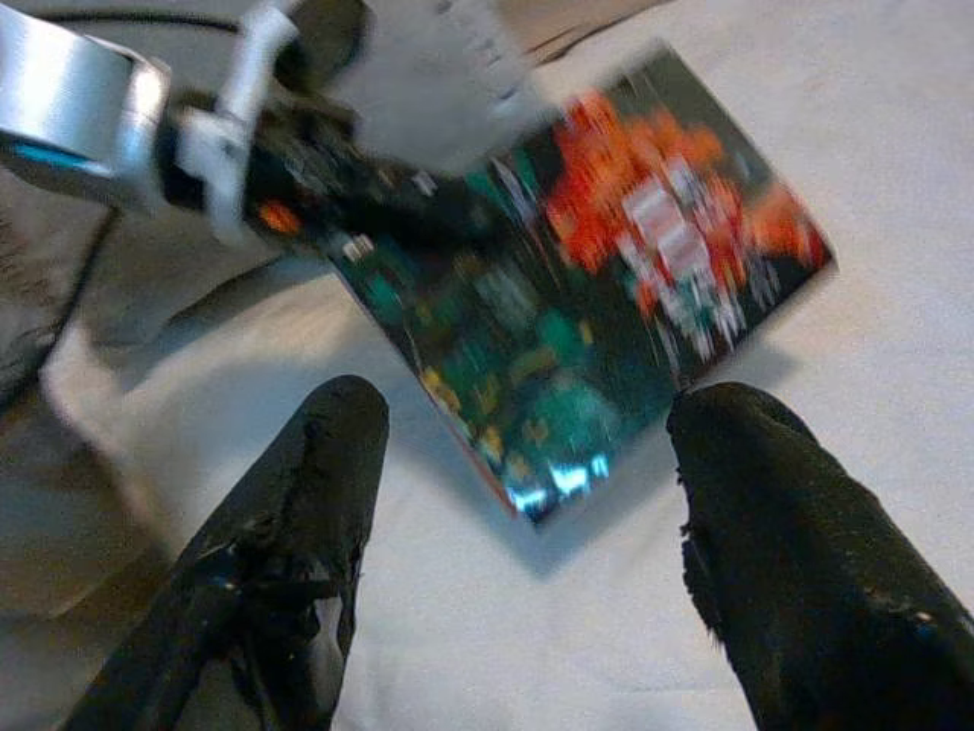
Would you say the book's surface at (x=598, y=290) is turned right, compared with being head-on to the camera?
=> yes
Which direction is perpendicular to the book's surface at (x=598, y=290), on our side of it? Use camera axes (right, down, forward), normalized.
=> [0.13, -0.16, -0.98]
